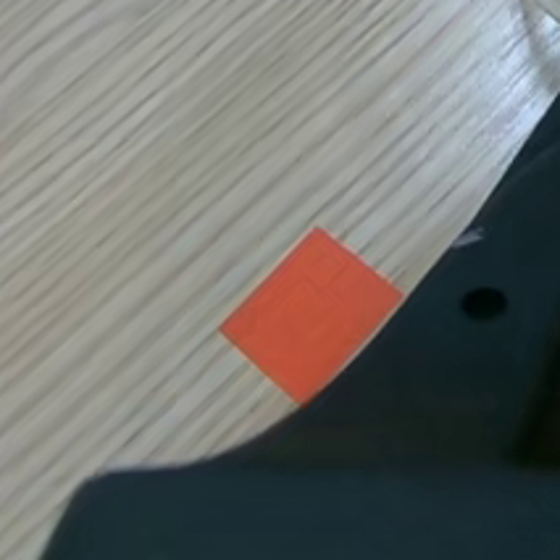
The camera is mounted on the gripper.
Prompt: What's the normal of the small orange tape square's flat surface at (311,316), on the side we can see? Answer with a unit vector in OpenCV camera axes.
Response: [-0.43, -0.33, -0.84]

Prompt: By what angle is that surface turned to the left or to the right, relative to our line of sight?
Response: 26° to the left

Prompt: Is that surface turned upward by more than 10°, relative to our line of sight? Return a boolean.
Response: true

